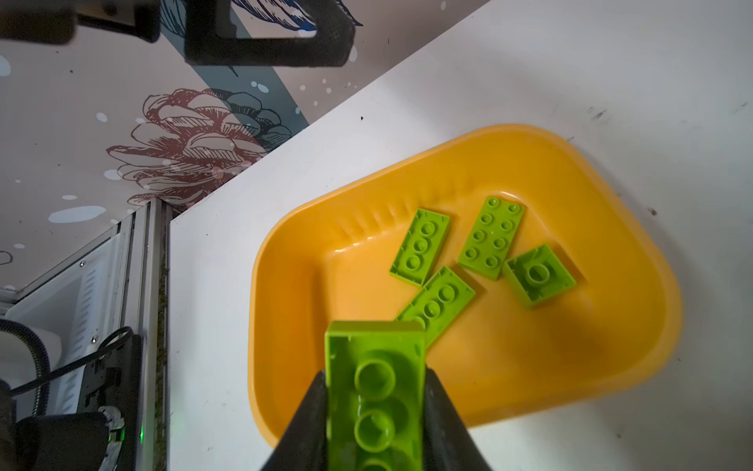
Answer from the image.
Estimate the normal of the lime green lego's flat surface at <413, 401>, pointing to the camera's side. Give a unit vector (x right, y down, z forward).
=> (0.04, -0.07, -1.00)
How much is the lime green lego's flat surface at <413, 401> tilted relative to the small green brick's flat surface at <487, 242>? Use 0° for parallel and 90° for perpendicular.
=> 33 degrees
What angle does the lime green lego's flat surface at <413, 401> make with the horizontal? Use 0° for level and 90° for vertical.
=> 31 degrees
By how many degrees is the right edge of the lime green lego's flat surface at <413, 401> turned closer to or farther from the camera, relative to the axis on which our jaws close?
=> farther from the camera by 1 degree
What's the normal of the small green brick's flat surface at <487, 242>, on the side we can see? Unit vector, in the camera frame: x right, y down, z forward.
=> (-0.31, -0.49, -0.82)
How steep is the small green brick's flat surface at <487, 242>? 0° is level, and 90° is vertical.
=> 4 degrees
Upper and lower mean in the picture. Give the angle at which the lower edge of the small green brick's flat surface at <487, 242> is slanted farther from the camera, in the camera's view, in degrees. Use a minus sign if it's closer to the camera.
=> -28
